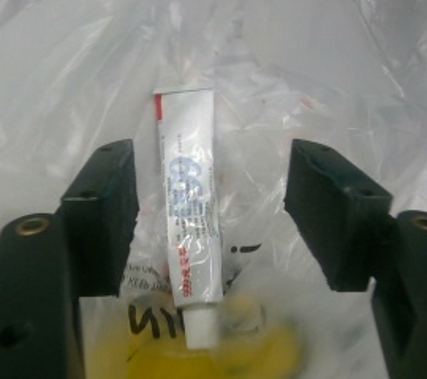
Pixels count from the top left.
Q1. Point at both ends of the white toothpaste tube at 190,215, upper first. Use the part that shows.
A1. 182,87 and 199,349

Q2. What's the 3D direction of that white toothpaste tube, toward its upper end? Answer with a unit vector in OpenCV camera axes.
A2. x=-0.08, y=-0.93, z=0.36

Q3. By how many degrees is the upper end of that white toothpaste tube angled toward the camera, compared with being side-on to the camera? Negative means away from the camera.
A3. -20

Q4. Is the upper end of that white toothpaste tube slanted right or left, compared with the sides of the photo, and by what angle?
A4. 4 deg left.

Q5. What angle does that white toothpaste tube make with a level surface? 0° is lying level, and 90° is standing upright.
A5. 6 deg.

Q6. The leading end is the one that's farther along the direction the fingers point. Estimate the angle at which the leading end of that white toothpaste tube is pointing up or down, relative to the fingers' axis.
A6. 51 deg up.

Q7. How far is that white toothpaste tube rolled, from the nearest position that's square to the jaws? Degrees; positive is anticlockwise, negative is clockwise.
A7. 5

